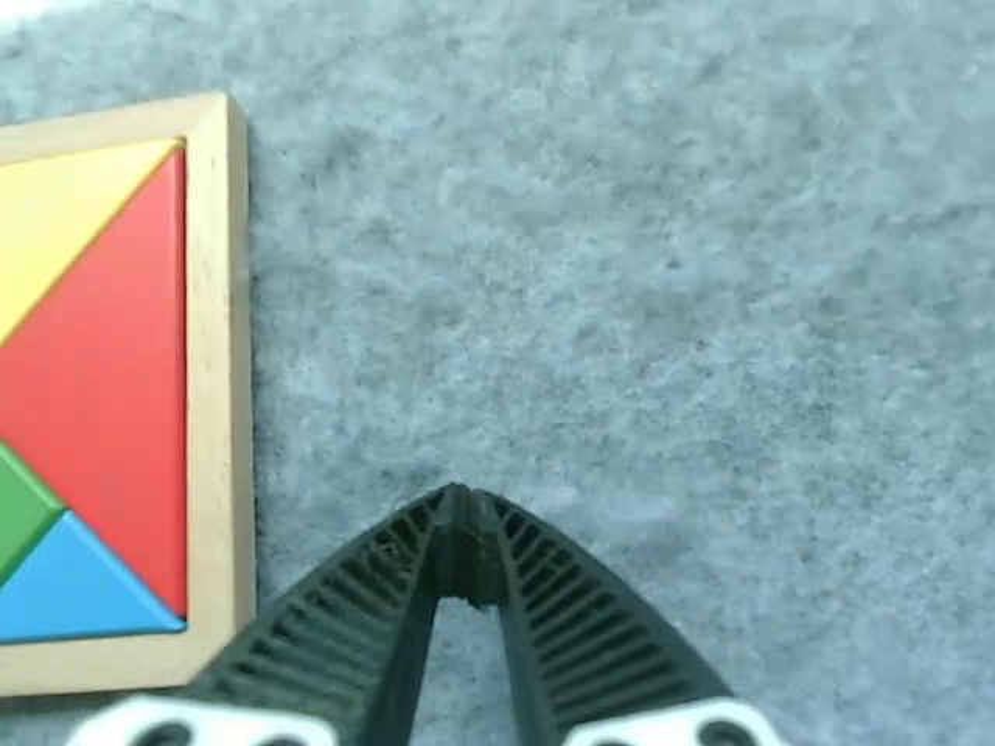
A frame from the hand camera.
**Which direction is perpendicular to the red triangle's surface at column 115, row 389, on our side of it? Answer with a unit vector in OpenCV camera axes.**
x=-0.14, y=-0.16, z=-0.98

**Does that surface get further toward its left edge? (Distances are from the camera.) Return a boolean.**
True

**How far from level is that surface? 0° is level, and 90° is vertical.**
1°.

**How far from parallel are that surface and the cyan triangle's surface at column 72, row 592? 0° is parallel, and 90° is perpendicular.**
0°.

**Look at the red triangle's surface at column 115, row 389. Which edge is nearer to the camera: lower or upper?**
The lower edge.

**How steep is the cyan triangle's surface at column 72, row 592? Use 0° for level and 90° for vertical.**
0°.

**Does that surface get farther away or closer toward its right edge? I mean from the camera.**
Closer.

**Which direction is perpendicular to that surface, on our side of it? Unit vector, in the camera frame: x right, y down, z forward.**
x=-0.15, y=-0.16, z=-0.98

